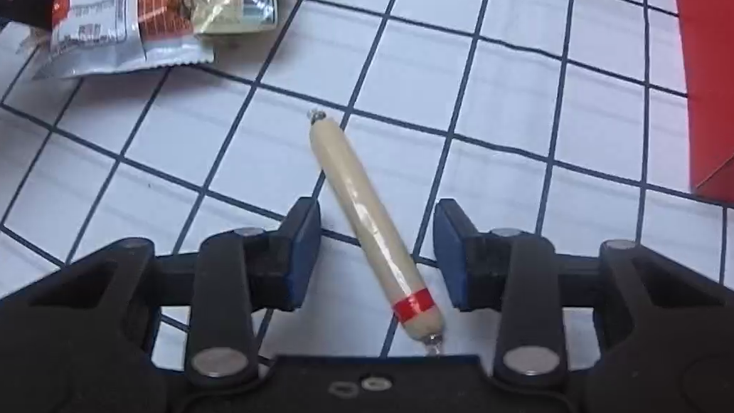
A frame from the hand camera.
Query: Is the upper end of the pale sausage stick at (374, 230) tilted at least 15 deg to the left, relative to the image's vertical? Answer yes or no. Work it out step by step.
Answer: Ends: upper (314, 112); lower (436, 346)
Result: Yes.
